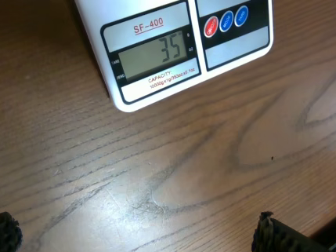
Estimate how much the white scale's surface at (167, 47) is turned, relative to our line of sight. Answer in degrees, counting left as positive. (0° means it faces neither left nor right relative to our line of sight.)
-28

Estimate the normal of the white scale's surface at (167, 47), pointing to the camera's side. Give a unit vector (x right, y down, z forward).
[0.48, 0.26, -0.84]

